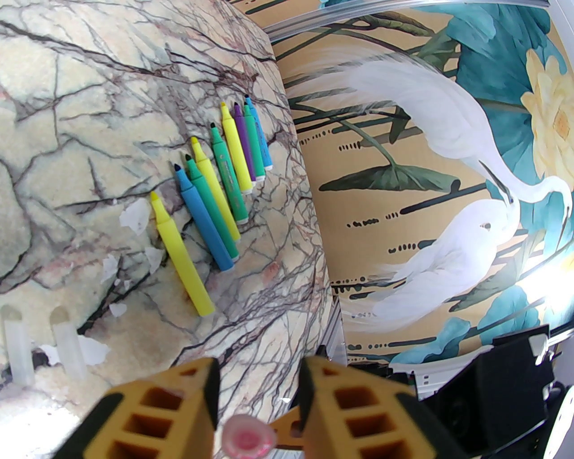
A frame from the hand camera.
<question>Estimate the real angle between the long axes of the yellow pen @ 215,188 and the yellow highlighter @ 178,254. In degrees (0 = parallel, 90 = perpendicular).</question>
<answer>4°</answer>
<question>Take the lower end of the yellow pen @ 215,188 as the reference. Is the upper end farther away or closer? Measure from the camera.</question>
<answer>closer</answer>
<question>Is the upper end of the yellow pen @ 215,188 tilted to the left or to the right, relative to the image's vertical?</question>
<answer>left</answer>
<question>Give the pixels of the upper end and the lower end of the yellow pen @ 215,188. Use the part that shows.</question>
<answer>192,136 and 238,240</answer>
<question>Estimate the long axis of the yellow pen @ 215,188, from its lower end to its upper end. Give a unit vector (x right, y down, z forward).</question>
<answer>x=-0.35, y=-0.87, z=-0.36</answer>
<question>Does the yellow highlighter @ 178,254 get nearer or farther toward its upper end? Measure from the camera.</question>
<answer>nearer</answer>
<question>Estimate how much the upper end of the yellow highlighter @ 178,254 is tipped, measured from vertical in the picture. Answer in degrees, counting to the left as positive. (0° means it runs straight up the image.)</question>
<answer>25</answer>
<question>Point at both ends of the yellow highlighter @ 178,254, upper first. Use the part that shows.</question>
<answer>152,191 and 208,314</answer>
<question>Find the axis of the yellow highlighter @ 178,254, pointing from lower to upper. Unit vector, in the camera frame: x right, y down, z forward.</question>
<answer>x=-0.29, y=-0.89, z=-0.34</answer>
